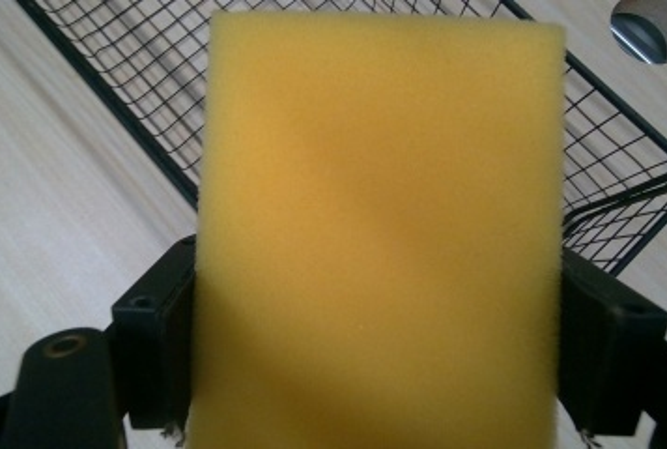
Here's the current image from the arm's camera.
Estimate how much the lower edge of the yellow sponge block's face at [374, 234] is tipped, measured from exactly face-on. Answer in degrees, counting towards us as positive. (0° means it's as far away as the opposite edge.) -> -3
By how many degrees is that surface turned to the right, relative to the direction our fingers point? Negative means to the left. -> 0
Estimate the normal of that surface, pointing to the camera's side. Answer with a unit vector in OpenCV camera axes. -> x=0.02, y=0.03, z=-1.00
